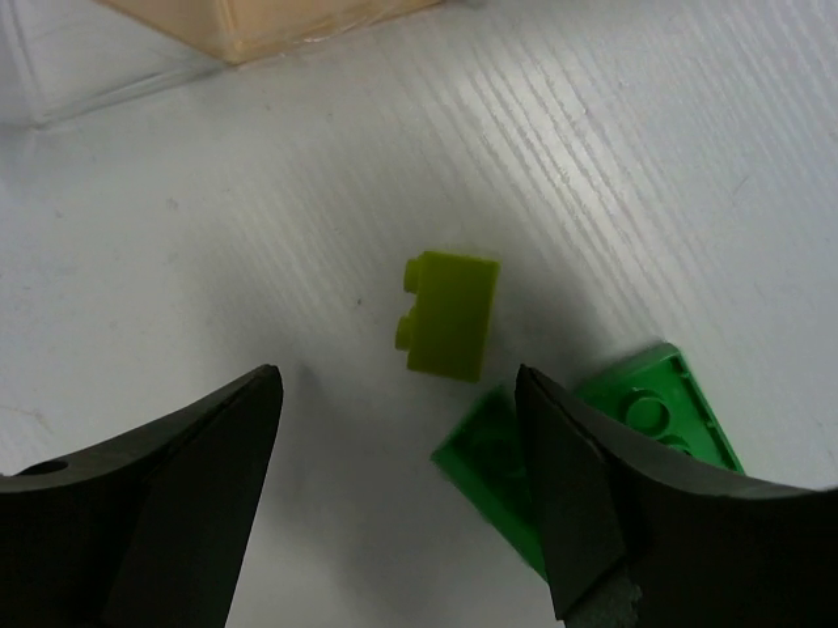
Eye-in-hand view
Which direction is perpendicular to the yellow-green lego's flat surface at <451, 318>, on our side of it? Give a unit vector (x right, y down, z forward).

x=-0.16, y=0.18, z=-0.97

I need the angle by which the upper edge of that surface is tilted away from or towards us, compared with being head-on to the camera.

11° towards us

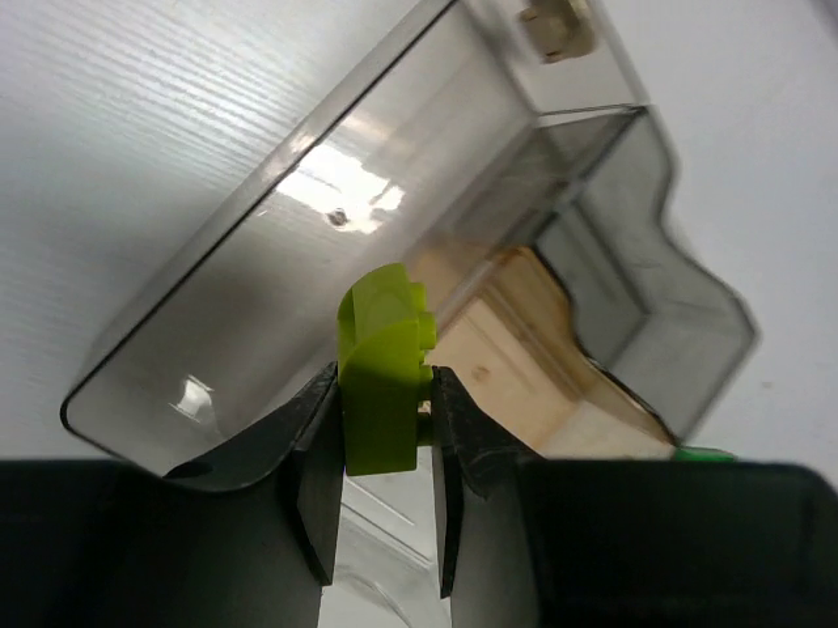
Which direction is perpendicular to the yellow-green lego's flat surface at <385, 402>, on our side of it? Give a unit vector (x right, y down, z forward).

x=0.13, y=0.39, z=-0.91

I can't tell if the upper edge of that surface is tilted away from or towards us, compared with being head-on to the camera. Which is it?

Towards us

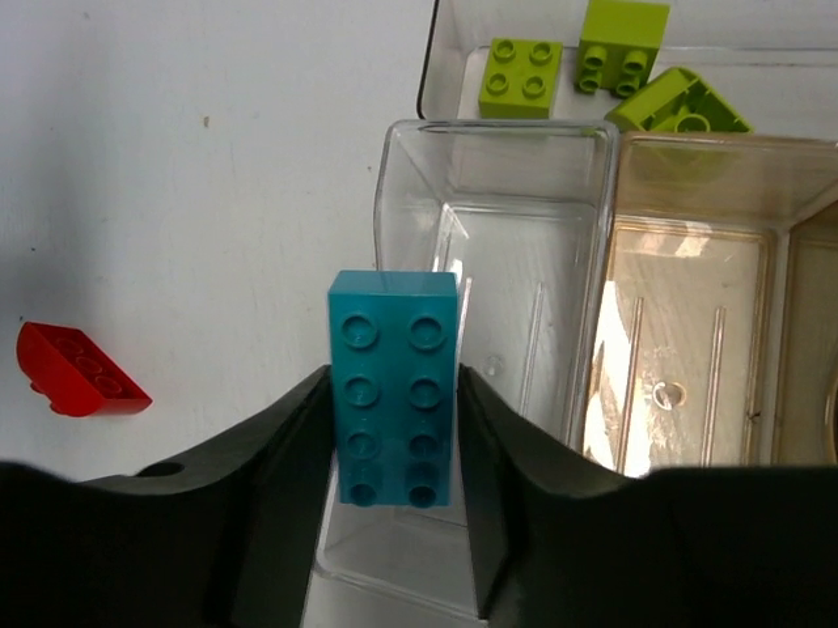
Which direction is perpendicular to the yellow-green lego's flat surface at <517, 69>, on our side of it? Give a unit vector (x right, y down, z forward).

x=-0.19, y=-0.17, z=-0.97

